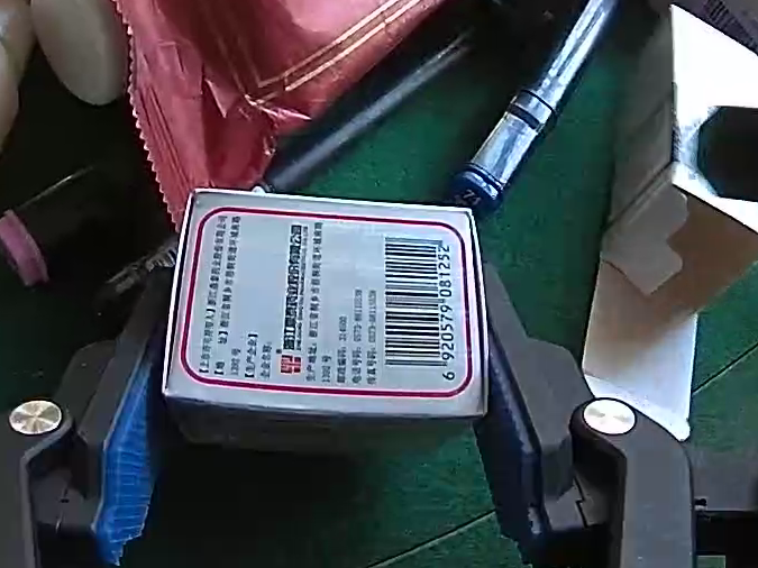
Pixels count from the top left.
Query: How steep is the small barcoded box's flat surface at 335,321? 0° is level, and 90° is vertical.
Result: 10°
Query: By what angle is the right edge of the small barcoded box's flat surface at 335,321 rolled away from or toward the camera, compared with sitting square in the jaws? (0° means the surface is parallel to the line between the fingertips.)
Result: away by 3°
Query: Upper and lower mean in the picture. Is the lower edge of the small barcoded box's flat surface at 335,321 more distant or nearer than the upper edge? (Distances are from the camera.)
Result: nearer
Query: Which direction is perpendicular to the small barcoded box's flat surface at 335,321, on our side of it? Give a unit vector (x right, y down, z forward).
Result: (0.15, -0.36, -0.92)
